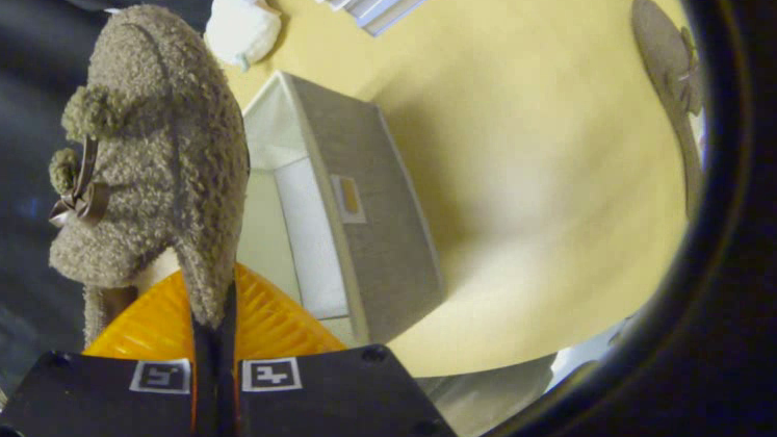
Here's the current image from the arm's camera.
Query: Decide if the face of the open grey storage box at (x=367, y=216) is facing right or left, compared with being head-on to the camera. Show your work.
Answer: Normal (right, down, forward): (0.84, -0.34, -0.42)
Result: Right.
